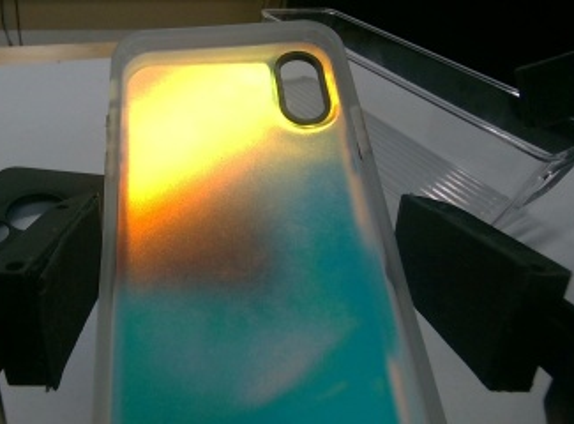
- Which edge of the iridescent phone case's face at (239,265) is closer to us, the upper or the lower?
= Lower
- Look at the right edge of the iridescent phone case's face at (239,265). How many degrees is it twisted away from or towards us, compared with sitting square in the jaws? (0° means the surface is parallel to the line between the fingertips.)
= Towards by 1°
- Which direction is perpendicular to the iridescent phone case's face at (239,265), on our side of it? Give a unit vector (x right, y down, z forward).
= x=0.16, y=-0.43, z=-0.89
